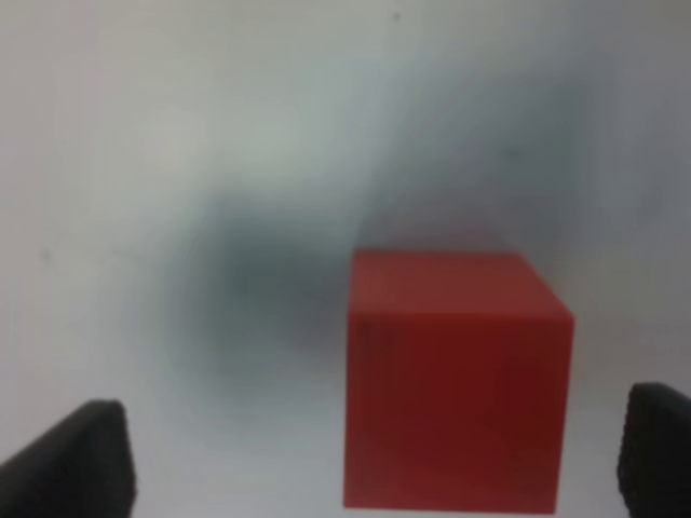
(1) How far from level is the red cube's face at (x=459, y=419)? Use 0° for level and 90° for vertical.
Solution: 1°
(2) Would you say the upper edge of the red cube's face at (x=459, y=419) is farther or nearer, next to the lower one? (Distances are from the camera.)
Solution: nearer
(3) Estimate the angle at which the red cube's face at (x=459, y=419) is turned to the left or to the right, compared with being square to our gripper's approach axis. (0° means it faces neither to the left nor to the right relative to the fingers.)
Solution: 2° to the left
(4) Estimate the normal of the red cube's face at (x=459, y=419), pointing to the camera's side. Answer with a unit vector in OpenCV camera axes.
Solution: (-0.01, 0.21, -0.98)
